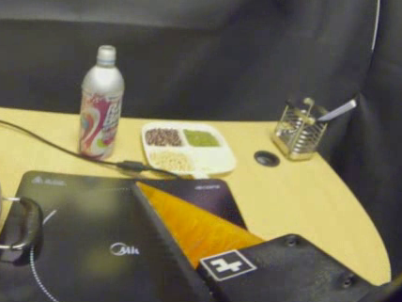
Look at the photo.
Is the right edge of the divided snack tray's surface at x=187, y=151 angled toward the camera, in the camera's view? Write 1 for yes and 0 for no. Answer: 0
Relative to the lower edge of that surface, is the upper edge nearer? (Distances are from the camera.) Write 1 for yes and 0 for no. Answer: 0
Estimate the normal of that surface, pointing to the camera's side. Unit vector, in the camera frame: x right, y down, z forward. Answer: (0.21, -0.79, -0.57)
